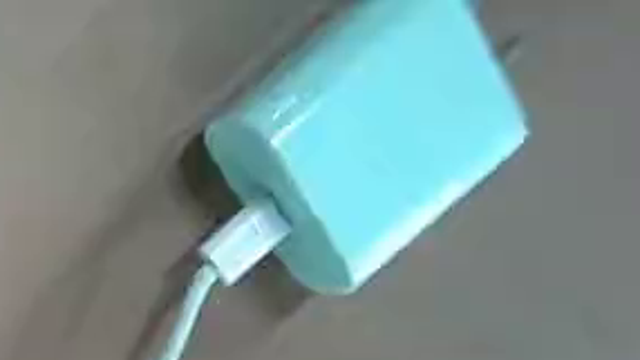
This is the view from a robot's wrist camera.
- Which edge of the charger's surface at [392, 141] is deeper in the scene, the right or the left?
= the right edge
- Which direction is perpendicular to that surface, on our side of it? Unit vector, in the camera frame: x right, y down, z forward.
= x=0.45, y=-0.08, z=-0.89
